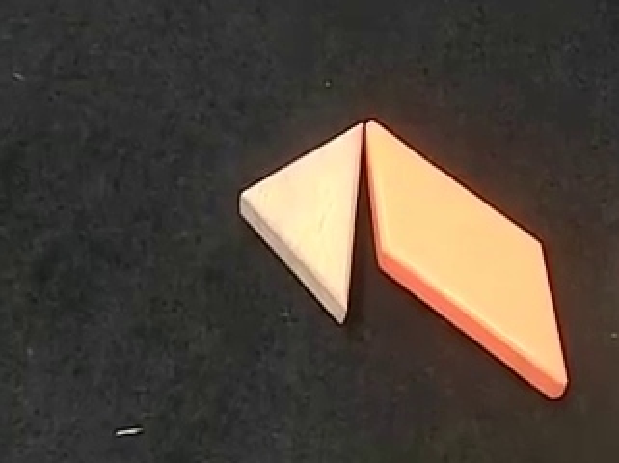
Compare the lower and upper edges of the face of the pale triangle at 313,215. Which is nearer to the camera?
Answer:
lower
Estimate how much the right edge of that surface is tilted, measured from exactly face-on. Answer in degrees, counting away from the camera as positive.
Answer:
0
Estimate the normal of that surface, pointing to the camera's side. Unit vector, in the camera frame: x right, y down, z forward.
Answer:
x=0.00, y=-0.52, z=-0.85
